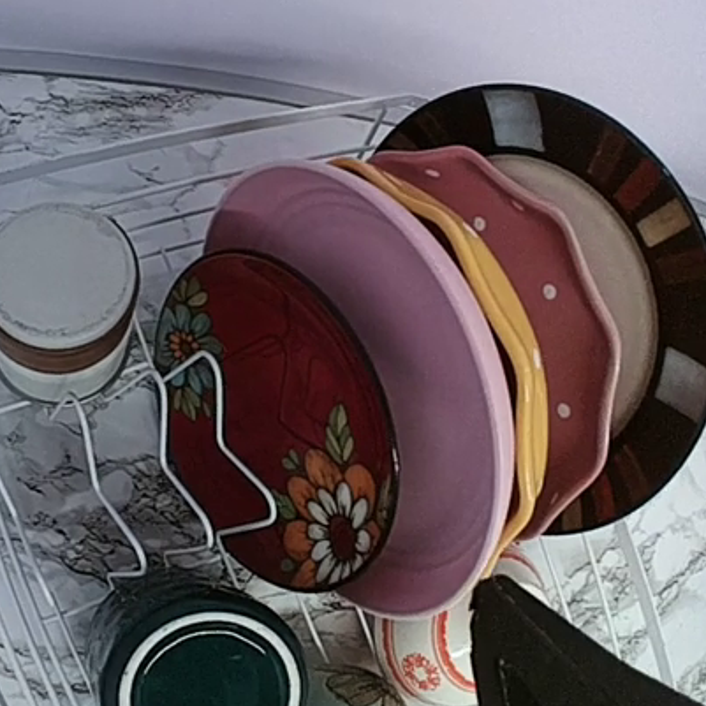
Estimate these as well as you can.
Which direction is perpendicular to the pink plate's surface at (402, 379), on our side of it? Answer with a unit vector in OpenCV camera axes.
(-0.76, 0.26, -0.60)
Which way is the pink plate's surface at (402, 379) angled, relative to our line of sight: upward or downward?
Downward.
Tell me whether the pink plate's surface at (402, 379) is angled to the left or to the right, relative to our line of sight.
To the left.
